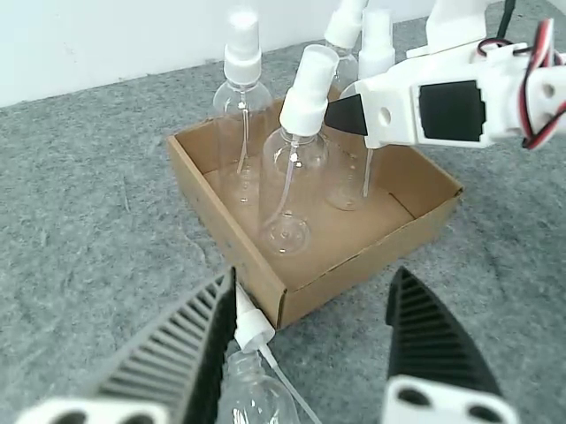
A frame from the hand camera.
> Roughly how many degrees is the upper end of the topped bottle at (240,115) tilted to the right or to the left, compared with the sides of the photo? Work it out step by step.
Ends: upper (246,7); lower (235,210)
Result: to the right by 3 degrees
